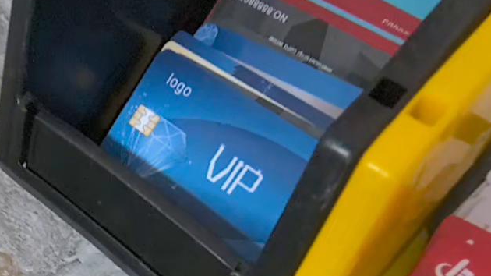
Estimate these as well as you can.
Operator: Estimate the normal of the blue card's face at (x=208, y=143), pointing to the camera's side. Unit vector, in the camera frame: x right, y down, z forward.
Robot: x=-0.19, y=-0.43, z=-0.88
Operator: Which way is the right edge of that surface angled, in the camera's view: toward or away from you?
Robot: toward me
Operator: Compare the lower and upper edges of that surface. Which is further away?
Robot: the upper edge
